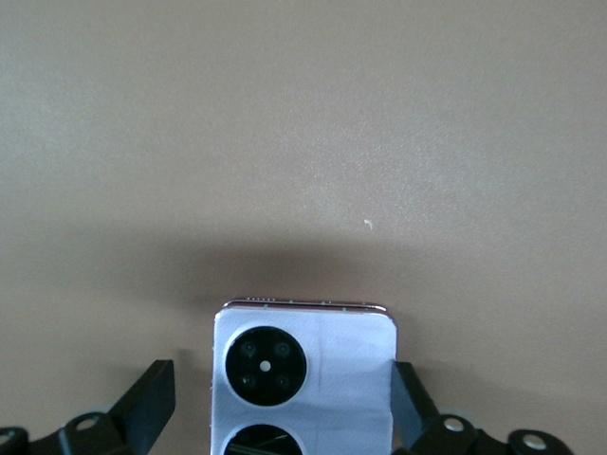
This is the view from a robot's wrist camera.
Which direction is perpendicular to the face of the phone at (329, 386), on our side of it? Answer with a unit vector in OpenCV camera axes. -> x=0.00, y=0.04, z=-1.00
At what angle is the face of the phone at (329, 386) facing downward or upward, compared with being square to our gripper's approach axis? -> up by 2 degrees
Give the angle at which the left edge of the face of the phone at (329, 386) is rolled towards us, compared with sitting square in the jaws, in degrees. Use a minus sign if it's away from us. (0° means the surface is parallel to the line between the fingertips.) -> 0
